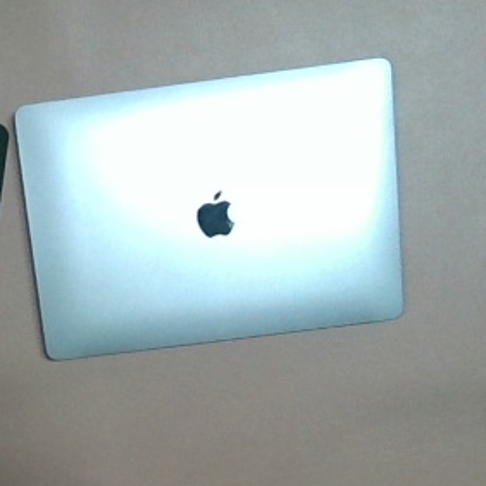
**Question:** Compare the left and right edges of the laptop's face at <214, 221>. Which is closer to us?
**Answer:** The left edge

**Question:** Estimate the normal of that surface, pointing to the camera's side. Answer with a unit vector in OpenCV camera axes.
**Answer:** [0.24, 0.01, -0.97]

